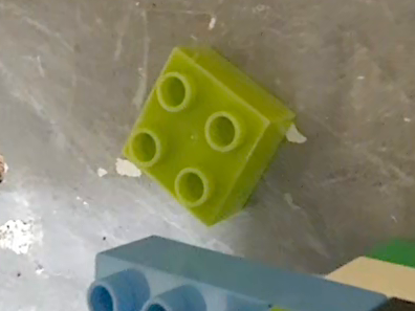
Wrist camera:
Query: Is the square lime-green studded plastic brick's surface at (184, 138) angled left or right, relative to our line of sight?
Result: Left.
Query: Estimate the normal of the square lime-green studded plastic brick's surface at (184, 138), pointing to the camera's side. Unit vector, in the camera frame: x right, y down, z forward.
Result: (-0.34, 0.09, -0.93)
